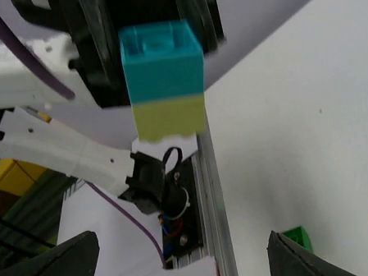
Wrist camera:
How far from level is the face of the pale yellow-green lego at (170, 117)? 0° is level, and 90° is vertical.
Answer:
87 deg
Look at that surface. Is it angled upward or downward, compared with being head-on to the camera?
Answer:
Downward
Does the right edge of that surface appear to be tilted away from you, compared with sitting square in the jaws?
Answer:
Yes
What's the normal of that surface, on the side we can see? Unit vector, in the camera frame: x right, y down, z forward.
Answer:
x=0.17, y=0.56, z=-0.81
